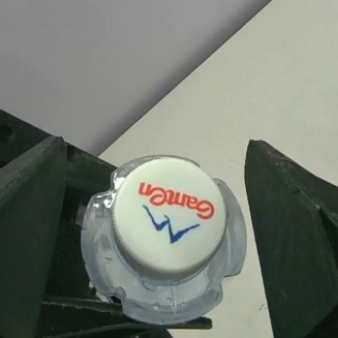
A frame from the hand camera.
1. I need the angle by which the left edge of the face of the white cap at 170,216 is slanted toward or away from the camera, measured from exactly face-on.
toward the camera by 4 degrees
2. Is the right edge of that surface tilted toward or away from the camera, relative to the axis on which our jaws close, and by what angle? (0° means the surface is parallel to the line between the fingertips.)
away from the camera by 3 degrees
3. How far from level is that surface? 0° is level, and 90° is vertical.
25 degrees
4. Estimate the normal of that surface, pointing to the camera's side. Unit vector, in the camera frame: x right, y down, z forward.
(0.06, -0.24, -0.97)
